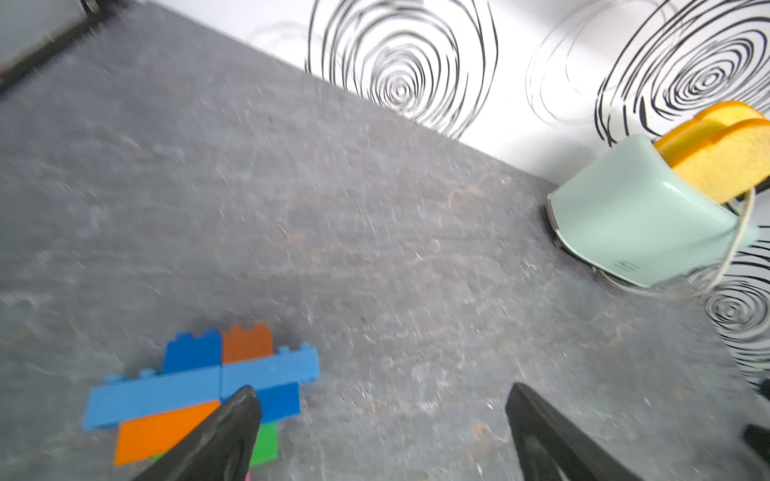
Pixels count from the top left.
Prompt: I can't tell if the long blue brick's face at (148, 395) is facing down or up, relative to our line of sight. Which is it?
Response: Up

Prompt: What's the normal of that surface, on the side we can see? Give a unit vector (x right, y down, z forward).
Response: [0.38, -0.53, -0.76]

